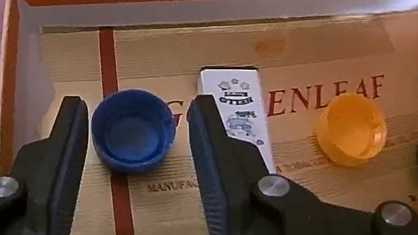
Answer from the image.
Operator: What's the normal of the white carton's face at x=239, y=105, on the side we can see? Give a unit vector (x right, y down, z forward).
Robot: (0.23, -0.43, -0.87)
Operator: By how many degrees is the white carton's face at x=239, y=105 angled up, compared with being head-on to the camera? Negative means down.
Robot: 29
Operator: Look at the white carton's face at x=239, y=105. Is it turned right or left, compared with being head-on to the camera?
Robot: right
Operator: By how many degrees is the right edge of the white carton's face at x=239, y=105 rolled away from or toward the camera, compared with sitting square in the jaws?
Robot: away by 5°
